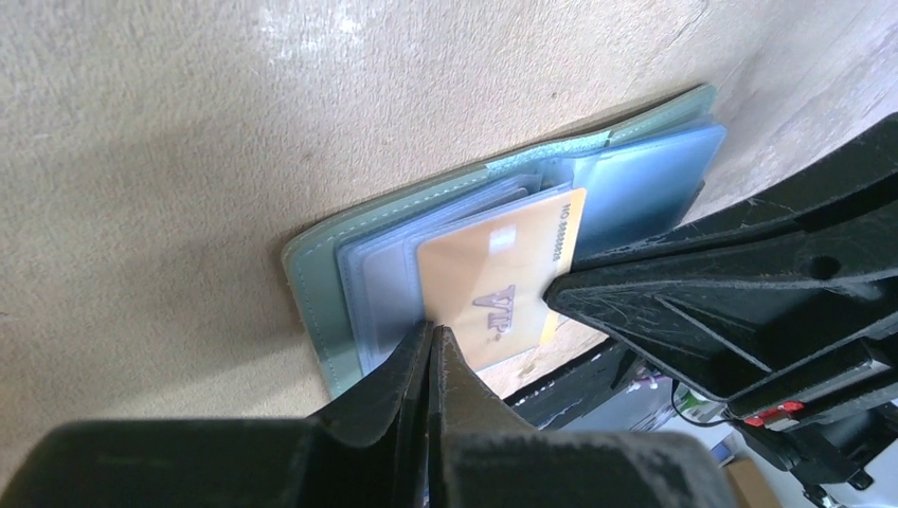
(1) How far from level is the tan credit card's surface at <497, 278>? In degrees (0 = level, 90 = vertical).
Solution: 8 degrees
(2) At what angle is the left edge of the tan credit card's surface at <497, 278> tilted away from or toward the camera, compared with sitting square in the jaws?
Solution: 25 degrees toward the camera
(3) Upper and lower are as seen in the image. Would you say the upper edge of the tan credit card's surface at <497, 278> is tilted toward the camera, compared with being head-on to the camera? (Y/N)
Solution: Y
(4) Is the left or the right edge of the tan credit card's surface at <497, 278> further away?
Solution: the right edge
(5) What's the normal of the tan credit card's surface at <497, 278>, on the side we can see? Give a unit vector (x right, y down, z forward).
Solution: (0.42, 0.63, -0.65)
